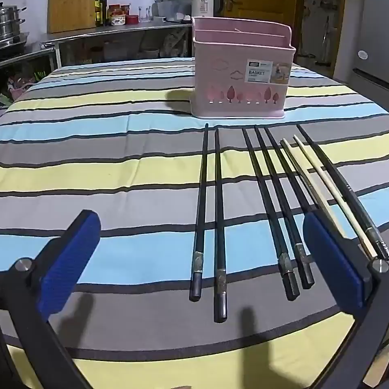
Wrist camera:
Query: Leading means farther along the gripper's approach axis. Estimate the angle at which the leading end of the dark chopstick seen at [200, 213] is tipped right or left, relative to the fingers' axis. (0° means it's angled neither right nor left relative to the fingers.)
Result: 3° right
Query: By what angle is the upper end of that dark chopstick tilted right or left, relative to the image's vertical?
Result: 4° right
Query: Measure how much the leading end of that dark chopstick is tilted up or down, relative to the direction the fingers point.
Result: 17° up
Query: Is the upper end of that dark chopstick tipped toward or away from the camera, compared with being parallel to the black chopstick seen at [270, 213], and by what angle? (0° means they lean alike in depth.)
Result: 0°
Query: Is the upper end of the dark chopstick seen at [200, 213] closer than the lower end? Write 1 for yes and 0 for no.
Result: 0
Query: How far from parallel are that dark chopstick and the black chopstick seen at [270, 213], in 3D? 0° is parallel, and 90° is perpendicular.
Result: 4°
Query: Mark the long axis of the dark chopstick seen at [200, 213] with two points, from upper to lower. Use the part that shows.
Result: [206, 123] and [194, 301]
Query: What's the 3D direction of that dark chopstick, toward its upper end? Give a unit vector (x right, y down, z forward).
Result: x=0.07, y=-0.70, z=0.71
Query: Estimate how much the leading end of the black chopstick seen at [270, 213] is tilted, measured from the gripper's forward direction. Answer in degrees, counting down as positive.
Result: -17
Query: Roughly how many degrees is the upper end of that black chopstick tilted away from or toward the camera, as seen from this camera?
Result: 45° away
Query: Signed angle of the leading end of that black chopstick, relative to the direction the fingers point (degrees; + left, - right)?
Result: 1
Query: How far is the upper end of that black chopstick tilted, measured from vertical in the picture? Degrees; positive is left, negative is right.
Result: 16
